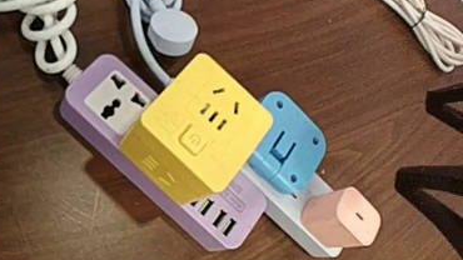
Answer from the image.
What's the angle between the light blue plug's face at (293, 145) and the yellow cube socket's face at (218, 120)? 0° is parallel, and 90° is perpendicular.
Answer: 4°
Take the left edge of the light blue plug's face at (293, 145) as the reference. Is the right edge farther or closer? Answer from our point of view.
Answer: Farther
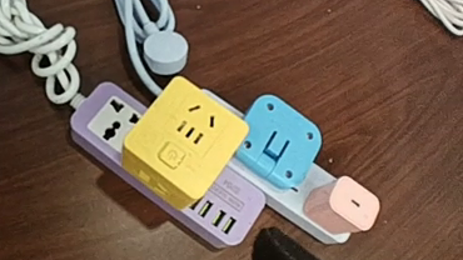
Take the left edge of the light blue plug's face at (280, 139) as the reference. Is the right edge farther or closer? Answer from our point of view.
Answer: Farther
